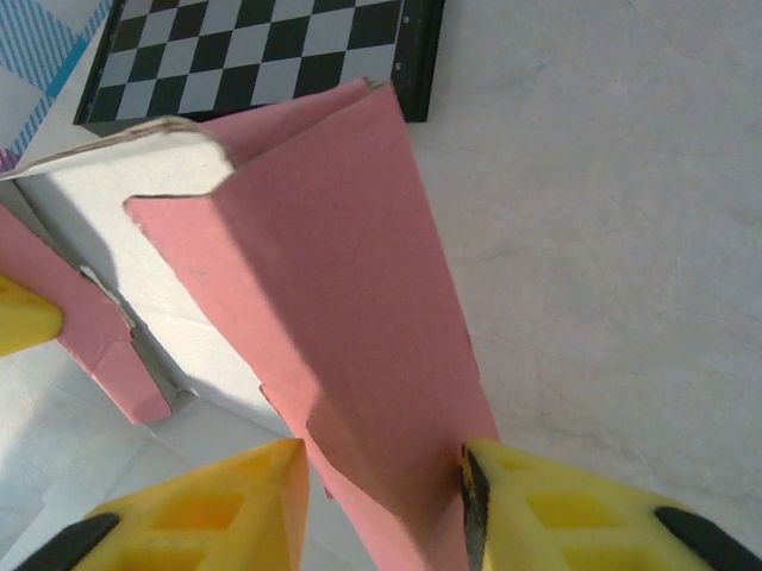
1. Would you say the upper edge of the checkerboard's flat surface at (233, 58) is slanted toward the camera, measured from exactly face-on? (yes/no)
No.
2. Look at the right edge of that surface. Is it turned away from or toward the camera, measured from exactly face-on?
Toward.
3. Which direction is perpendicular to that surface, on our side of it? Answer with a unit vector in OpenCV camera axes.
[-0.36, -0.25, -0.90]
